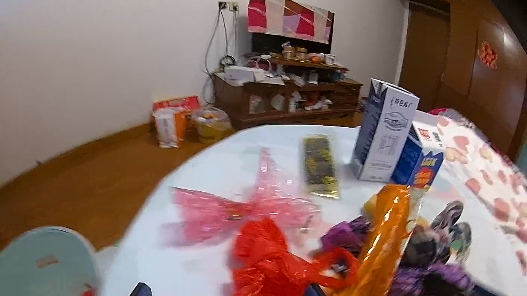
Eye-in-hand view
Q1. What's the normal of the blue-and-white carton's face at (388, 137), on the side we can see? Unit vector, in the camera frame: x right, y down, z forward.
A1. [0.12, 0.46, -0.88]

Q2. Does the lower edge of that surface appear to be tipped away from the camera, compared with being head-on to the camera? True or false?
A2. True

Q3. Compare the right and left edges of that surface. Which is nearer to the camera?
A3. The left edge

